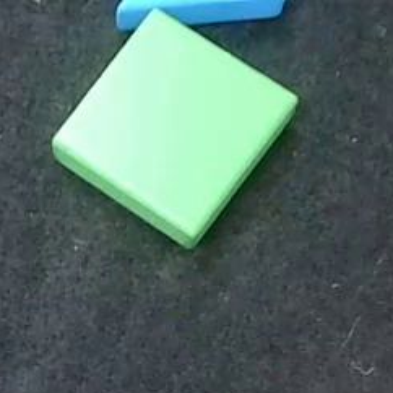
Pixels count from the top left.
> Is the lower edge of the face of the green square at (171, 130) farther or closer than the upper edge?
closer
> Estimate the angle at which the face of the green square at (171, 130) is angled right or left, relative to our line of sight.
right by 2°
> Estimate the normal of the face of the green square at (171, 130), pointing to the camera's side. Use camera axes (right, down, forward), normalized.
[0.07, -0.36, -0.93]
